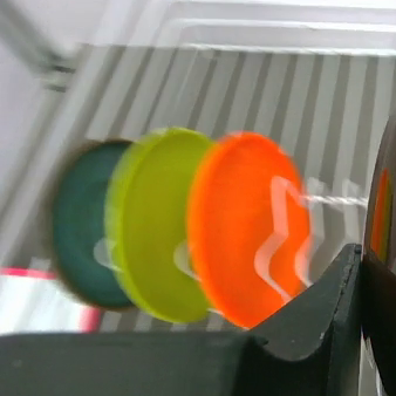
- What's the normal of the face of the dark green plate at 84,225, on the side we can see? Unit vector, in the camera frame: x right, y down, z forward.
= x=0.73, y=-0.16, z=-0.67
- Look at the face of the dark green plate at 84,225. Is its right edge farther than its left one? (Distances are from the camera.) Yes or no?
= yes
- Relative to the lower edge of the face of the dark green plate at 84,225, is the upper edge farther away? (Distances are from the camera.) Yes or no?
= yes
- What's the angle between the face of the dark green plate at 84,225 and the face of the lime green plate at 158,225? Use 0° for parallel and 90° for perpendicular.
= 4 degrees
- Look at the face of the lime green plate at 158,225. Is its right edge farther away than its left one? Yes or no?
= yes
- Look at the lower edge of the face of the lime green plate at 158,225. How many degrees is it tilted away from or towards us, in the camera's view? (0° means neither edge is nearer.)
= towards us by 6 degrees
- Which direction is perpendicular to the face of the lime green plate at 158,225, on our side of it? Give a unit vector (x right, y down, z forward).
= x=0.77, y=-0.10, z=-0.63
